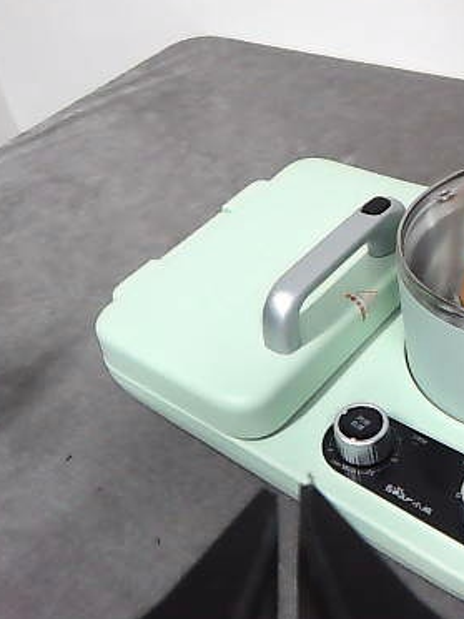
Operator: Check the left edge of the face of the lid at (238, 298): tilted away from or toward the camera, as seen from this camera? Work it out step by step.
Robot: Normal (right, down, forward): x=-0.22, y=-0.72, z=-0.66
Result: Away
